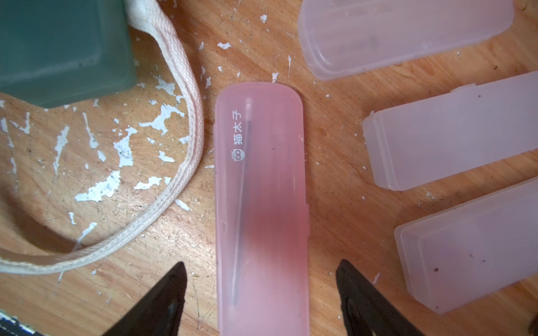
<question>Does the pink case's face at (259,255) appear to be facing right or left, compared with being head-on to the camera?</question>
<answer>Right</answer>
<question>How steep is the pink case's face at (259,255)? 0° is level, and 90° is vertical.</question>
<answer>4 degrees</answer>
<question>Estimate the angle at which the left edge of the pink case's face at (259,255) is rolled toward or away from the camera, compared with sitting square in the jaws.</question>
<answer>Toward the camera by 11 degrees</answer>
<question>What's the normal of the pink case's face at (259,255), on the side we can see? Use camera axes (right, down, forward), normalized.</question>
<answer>(0.21, -0.01, -0.98)</answer>
